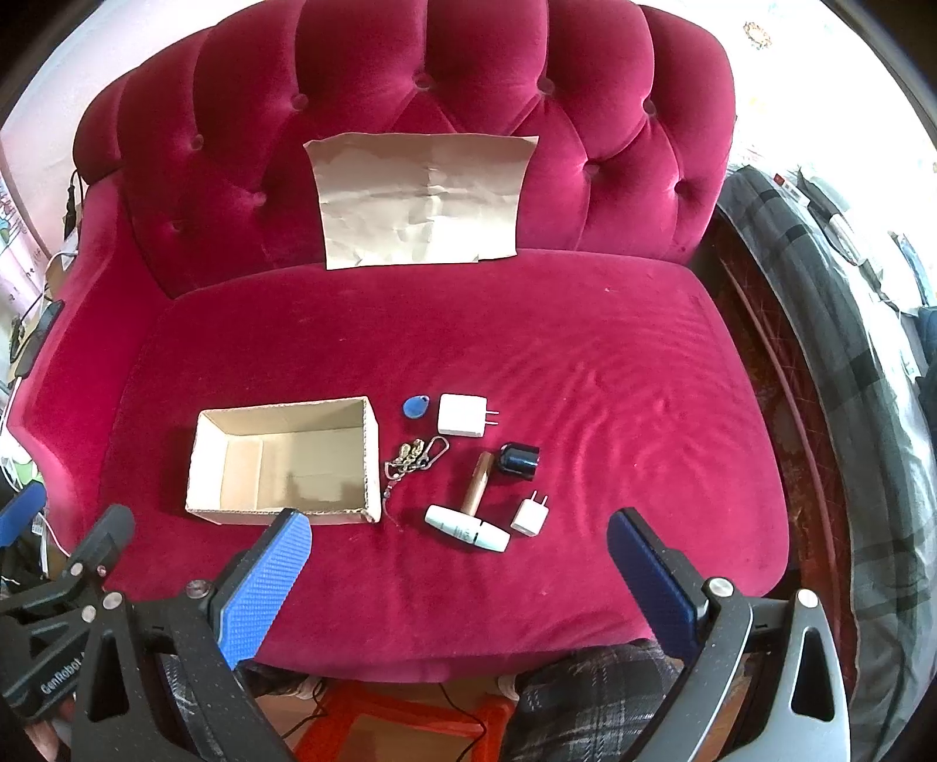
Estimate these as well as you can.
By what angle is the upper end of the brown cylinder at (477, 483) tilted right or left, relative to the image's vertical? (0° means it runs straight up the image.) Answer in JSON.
{"direction": "right", "degrees": 19}
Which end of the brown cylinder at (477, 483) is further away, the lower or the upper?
upper
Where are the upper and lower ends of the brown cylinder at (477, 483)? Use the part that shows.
(488, 452) and (466, 514)
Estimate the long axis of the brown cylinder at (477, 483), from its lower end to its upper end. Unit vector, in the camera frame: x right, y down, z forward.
[0.33, -0.83, 0.46]
